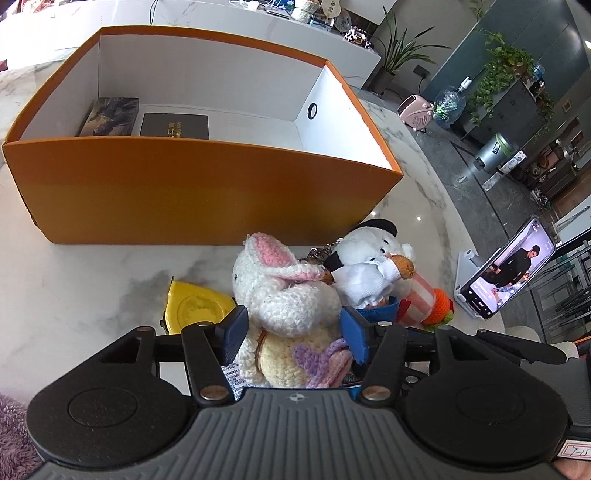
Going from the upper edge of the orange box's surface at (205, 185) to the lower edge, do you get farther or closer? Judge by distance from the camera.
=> Farther.
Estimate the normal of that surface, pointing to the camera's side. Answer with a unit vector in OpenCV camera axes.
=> (0.22, 0.86, -0.47)
